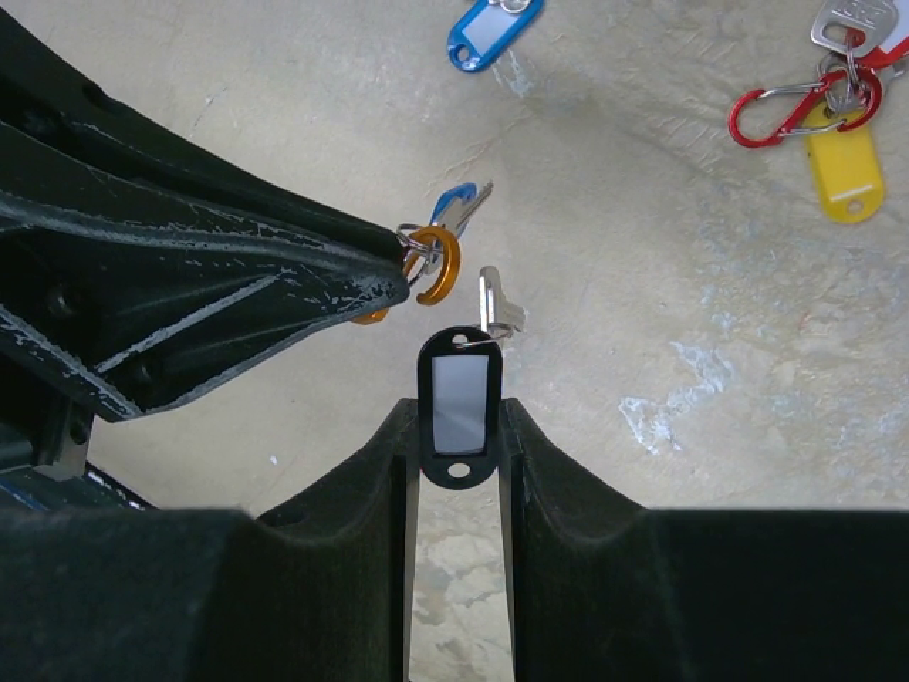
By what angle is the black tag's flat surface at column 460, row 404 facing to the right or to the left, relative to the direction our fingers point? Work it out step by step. Normal (right, down, forward): x=0.07, y=0.38, z=-0.92
Fingers: x=0.01, y=-0.77, z=0.64
Result: to the right by 6°
